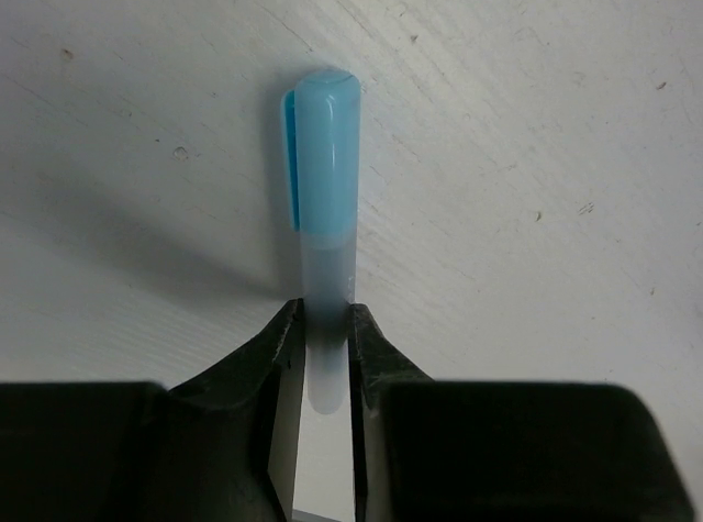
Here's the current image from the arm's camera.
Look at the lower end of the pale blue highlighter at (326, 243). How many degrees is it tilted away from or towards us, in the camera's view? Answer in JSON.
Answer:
{"direction": "away", "degrees": 34}
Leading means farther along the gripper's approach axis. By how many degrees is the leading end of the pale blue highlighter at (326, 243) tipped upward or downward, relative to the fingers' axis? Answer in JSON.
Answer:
{"direction": "up", "degrees": 71}
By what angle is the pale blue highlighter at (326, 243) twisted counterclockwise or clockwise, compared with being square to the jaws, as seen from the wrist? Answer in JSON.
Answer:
{"direction": "none", "degrees": 0}
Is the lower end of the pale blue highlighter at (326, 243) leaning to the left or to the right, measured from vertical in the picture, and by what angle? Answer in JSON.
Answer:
{"direction": "right", "degrees": 2}
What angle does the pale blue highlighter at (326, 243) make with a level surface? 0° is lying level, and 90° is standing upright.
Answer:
0 deg.
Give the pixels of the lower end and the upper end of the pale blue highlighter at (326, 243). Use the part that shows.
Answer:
(331, 412) and (321, 69)
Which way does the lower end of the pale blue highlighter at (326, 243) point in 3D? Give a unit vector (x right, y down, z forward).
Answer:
(0.00, 0.85, 0.52)
